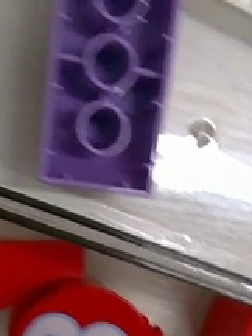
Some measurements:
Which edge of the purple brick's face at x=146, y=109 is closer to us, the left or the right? Left
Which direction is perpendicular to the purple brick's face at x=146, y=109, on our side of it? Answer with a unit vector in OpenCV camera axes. [0.23, -0.03, -0.97]
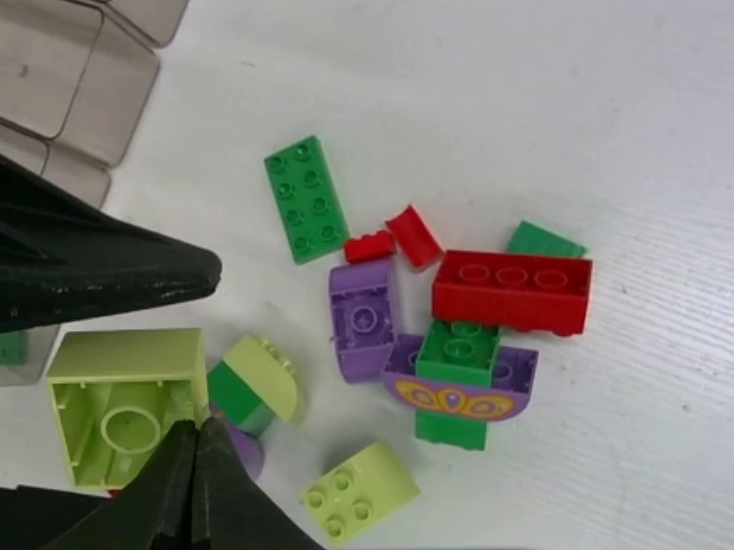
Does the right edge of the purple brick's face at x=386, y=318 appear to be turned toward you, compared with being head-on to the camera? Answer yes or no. Yes
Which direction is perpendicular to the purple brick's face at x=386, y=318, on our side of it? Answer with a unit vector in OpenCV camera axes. [-0.30, -0.12, -0.95]
